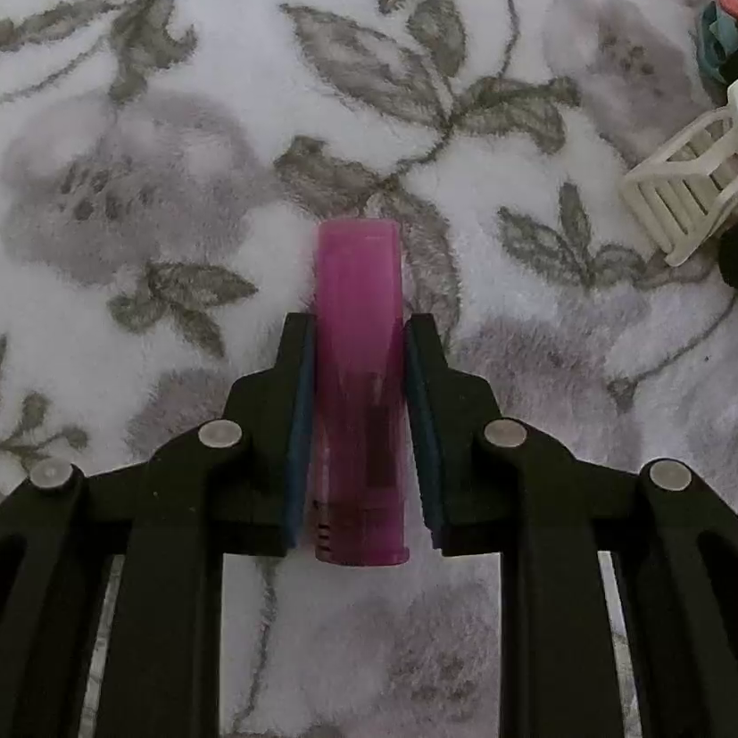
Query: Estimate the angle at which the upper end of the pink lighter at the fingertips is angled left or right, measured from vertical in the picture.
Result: left by 1 degree
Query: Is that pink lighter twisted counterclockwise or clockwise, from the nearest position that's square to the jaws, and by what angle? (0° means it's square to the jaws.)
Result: counterclockwise by 1 degree
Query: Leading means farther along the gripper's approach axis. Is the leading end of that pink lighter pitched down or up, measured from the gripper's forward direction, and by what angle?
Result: up by 55 degrees
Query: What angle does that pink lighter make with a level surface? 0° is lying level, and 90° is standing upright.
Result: 3 degrees
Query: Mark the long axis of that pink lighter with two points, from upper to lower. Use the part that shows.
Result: 355,218 and 361,566
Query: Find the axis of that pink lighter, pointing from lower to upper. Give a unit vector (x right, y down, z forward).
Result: x=-0.02, y=-1.00, z=0.02
